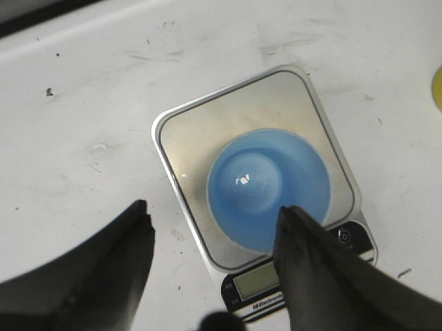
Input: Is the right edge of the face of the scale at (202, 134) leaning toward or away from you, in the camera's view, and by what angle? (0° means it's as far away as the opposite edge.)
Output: away by 1°
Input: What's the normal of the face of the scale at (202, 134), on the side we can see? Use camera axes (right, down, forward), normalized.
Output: (0.07, 0.00, -1.00)
